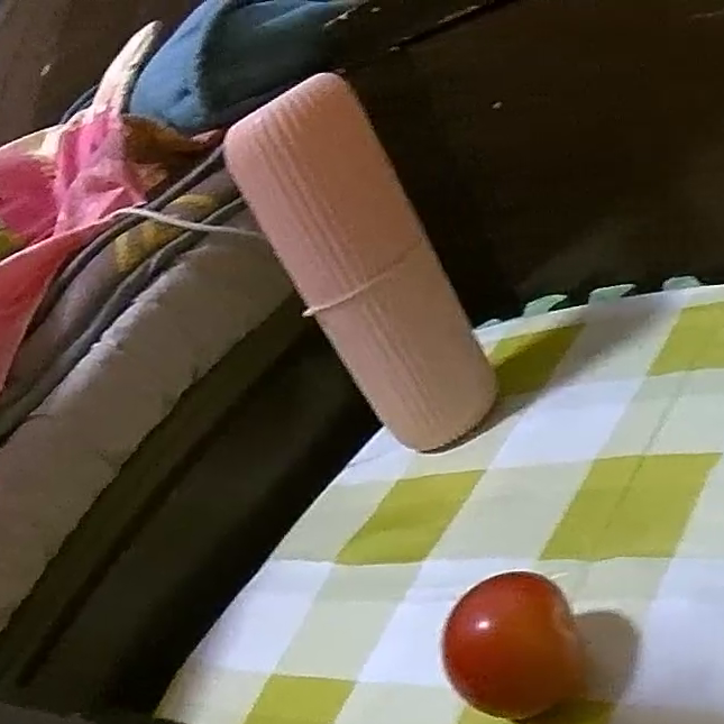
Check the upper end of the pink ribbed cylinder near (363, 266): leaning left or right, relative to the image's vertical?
Left

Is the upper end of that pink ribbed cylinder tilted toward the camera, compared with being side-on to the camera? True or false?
True

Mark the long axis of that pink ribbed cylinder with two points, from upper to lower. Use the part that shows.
(275, 99) and (460, 436)

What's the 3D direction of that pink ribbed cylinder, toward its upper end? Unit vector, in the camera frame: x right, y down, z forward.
(-0.52, -0.80, -0.31)

